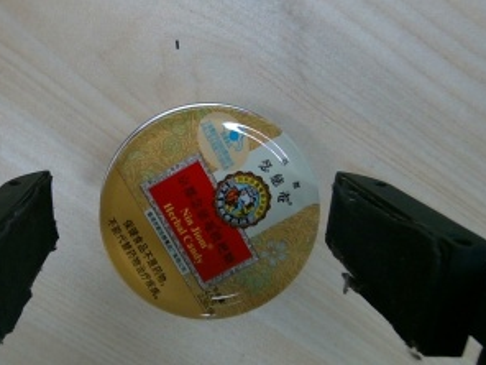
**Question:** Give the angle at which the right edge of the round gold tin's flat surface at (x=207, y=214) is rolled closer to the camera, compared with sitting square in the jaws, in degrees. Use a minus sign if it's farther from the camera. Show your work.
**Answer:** Normal (right, down, forward): (0.24, 0.18, -0.96)
Line between the fingertips: (0.97, 0.00, 0.24)
Result: 0

